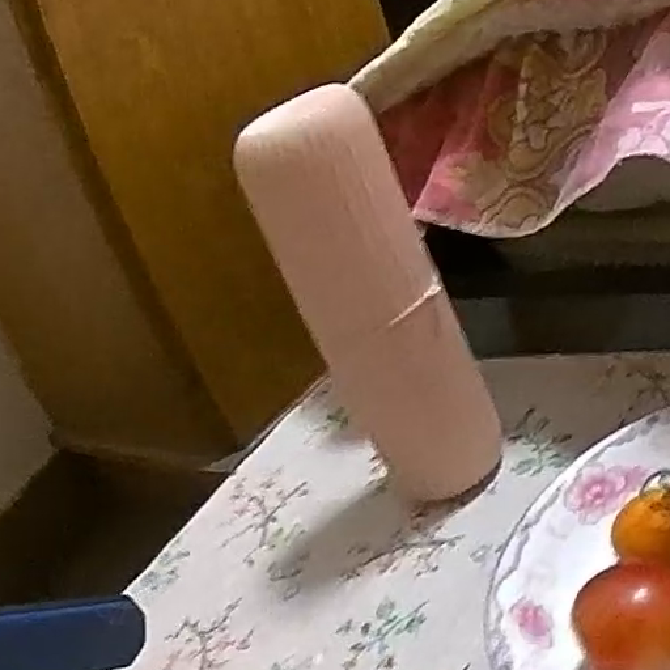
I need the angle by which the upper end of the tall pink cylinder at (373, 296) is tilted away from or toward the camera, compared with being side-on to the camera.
22° toward the camera.
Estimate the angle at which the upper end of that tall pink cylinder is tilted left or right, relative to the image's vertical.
25° left.
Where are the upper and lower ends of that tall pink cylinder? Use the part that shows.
(288, 101) and (469, 489)
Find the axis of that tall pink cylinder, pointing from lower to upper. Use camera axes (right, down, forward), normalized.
x=-0.45, y=-0.82, z=-0.37
